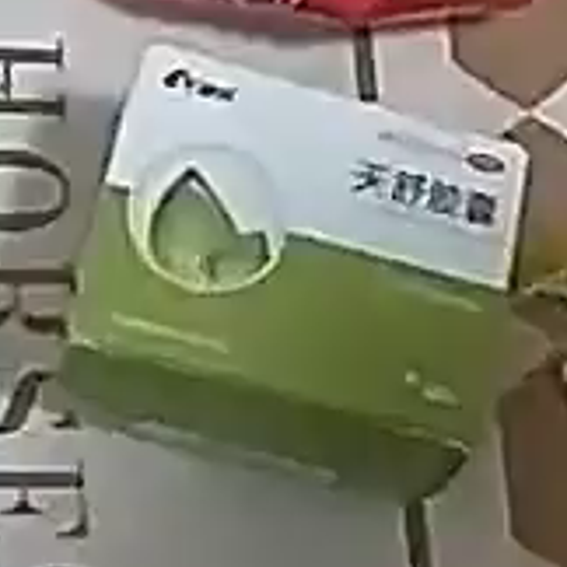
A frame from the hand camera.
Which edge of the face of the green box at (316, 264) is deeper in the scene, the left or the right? right
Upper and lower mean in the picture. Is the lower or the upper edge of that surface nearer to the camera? lower
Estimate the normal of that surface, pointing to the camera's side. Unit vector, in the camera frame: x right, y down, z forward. [0.19, -0.30, -0.93]
